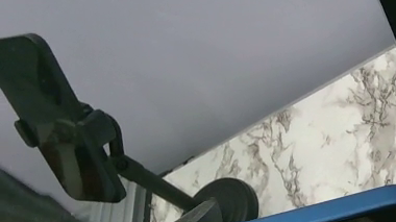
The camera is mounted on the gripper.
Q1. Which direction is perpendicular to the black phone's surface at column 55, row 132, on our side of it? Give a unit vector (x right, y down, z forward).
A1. x=-0.44, y=0.43, z=-0.78

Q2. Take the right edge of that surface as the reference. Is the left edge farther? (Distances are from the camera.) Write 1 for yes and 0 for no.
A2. 1

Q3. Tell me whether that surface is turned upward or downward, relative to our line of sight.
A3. down

